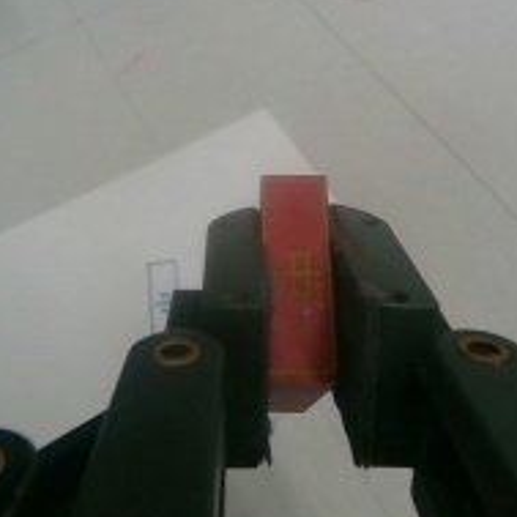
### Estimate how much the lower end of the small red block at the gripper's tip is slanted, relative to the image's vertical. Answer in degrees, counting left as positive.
-5

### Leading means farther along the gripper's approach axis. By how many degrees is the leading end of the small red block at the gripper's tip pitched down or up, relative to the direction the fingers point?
Up by 45°

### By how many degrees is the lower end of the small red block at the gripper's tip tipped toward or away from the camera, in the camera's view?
Toward the camera by 21°

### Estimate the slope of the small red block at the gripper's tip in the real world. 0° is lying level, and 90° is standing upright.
5°

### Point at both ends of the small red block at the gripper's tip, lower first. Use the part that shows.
(309, 411) and (290, 175)

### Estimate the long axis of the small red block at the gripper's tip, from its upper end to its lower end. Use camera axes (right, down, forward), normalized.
[0.05, 0.92, -0.40]

